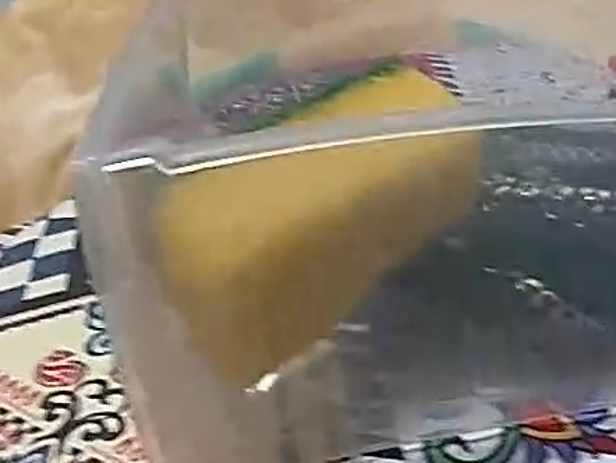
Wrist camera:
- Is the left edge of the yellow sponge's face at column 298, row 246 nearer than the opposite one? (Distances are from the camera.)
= yes
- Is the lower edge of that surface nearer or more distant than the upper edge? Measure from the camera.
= more distant
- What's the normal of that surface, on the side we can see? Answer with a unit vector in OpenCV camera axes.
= x=0.14, y=0.54, z=-0.83
